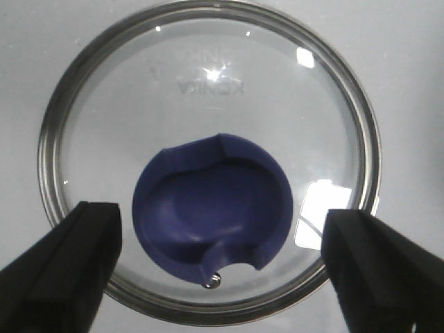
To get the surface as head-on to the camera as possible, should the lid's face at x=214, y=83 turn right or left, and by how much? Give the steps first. Normal (right, down, forward): (0.02, 0.23, -0.97)
Result: 0 degrees.
